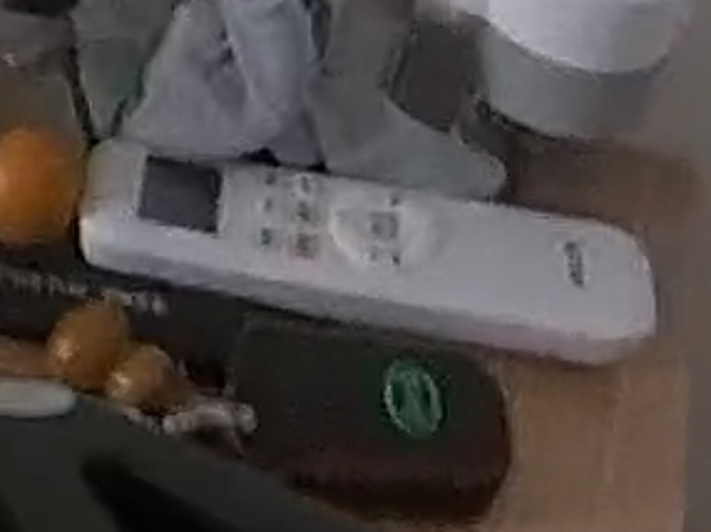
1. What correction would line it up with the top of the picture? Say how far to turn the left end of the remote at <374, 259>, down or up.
Turn it 11 degrees down.
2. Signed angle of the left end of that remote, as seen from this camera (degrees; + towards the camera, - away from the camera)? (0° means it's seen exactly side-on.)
13
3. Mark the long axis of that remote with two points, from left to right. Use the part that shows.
<84, 200> and <661, 313>
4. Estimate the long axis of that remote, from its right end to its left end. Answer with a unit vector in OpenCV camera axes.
x=-0.96, y=-0.20, z=-0.20
